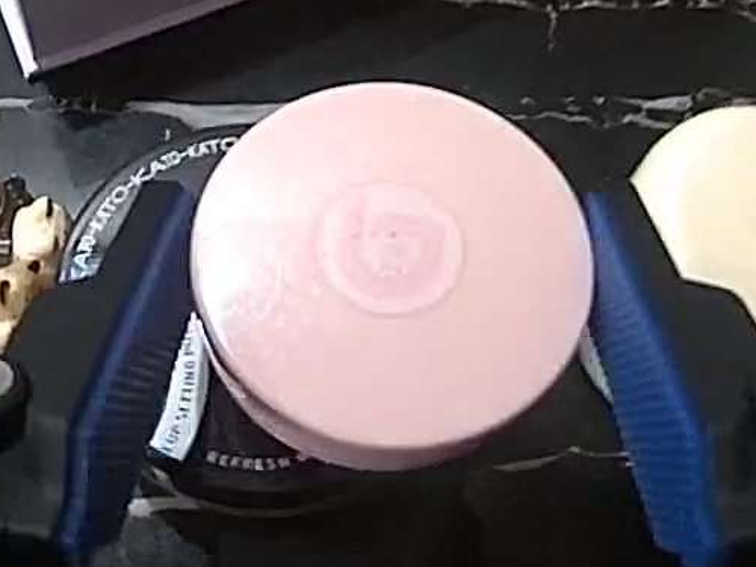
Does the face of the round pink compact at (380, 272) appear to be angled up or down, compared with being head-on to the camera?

up

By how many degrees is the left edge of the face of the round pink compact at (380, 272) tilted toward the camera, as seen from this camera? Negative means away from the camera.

5

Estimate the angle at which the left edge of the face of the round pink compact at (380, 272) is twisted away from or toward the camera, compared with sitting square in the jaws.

toward the camera by 5°

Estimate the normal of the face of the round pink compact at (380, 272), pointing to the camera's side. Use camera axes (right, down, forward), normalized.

[0.08, -0.31, -0.95]

